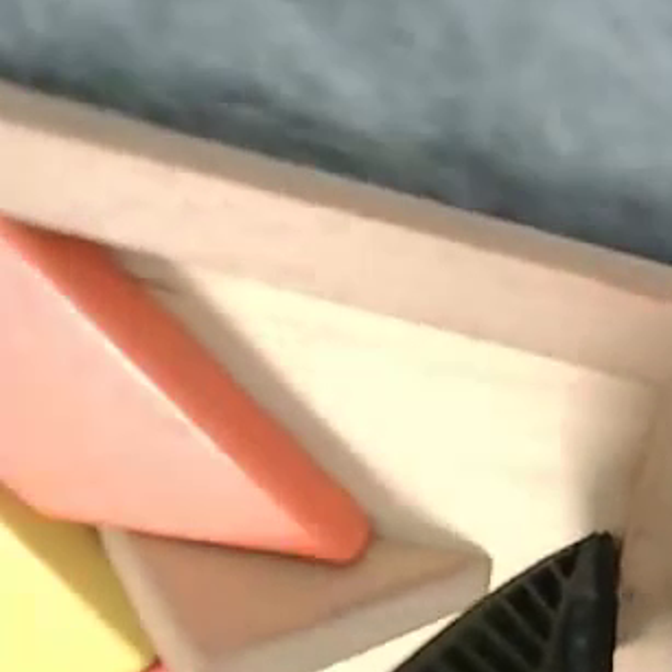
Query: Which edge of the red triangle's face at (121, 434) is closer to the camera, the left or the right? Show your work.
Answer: Normal (right, down, forward): [-0.27, 0.43, -0.86]
Result: The right edge.
